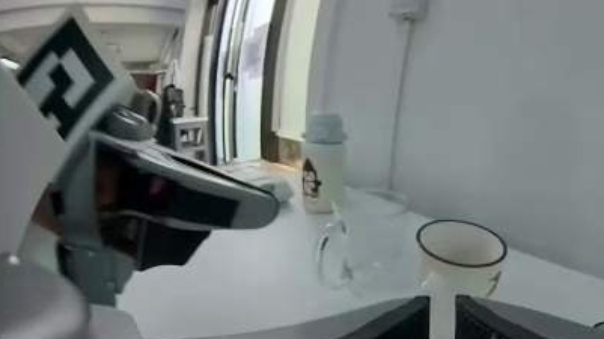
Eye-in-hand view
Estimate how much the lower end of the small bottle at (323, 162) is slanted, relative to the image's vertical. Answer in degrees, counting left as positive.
2
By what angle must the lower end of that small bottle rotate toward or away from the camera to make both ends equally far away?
Turn it toward the camera by 6 deg
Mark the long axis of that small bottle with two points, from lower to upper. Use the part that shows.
(323, 211) and (326, 112)
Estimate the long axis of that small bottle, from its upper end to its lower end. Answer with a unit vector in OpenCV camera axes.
x=-0.01, y=0.99, z=0.13
